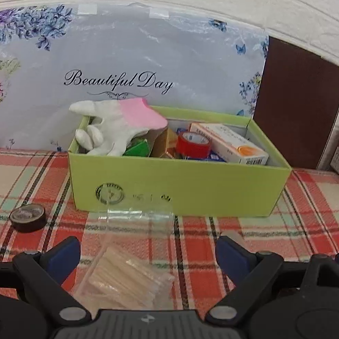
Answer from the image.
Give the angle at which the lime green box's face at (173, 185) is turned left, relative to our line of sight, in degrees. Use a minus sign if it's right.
-8
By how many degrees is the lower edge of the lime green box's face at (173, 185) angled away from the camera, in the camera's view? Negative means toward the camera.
41
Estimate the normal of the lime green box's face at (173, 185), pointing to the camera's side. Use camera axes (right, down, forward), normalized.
x=0.10, y=0.60, z=-0.79
